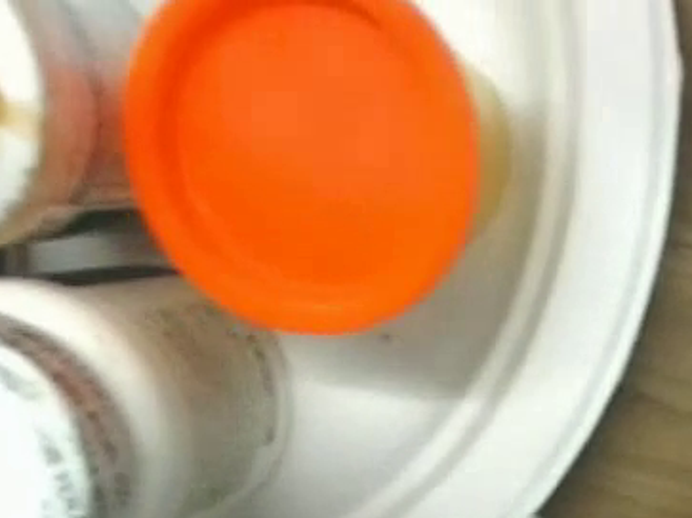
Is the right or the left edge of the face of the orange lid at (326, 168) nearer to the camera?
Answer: Right.
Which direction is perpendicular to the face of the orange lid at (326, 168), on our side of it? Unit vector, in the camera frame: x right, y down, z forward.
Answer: x=-0.30, y=0.04, z=-0.95
